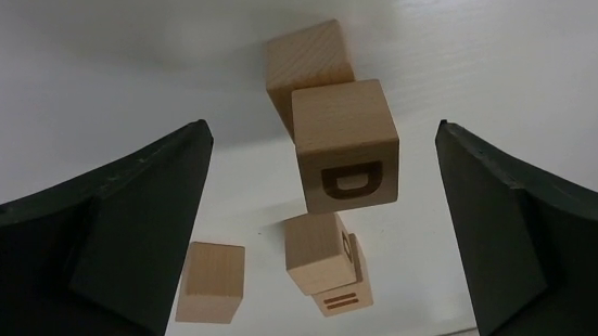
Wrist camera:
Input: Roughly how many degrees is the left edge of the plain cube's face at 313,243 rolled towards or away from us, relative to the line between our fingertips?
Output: away from us by 15 degrees
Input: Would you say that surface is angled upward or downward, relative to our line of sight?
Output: upward
